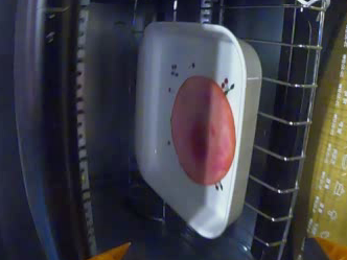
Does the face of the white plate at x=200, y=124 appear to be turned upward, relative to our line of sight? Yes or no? no
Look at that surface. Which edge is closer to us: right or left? the right edge
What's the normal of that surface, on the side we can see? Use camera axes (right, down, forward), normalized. [-0.86, 0.14, -0.49]
